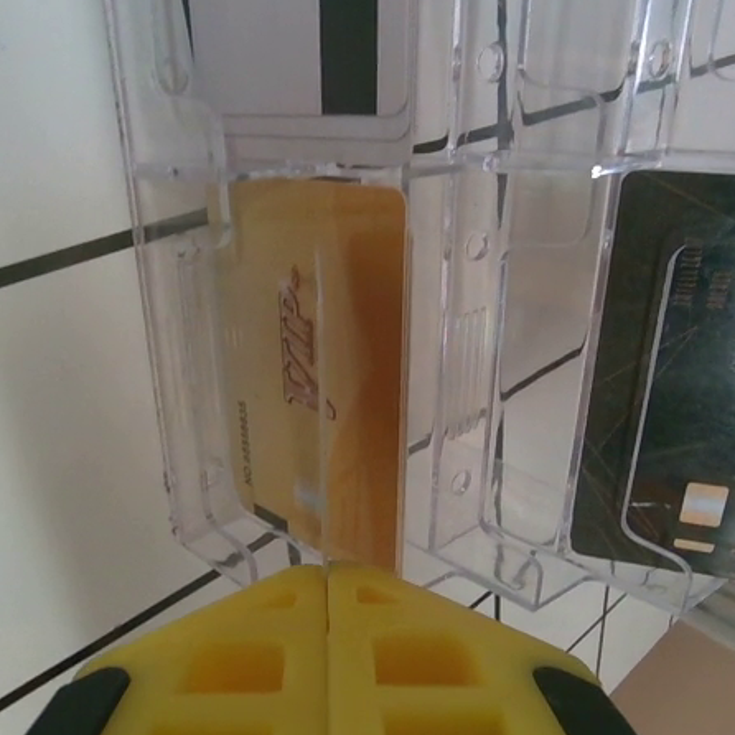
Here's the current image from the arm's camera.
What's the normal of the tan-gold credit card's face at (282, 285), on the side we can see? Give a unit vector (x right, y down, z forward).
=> (-0.60, 0.27, -0.75)
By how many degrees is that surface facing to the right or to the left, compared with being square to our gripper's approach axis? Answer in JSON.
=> {"direction": "left", "degrees": 41}
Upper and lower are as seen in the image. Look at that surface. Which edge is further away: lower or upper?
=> the lower edge
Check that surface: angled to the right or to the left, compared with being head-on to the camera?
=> left
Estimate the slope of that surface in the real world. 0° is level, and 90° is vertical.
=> 78°
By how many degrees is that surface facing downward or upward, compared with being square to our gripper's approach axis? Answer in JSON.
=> {"direction": "up", "degrees": 7}
